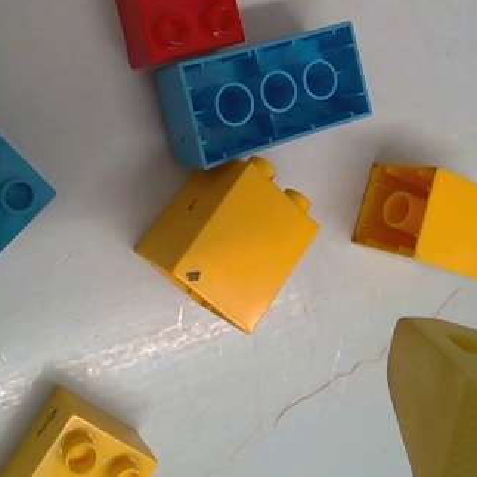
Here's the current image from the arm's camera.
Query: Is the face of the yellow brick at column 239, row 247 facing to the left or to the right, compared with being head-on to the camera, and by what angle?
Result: Right by 29 degrees
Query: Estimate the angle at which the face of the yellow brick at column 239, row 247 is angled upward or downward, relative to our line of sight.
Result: Down by 11 degrees
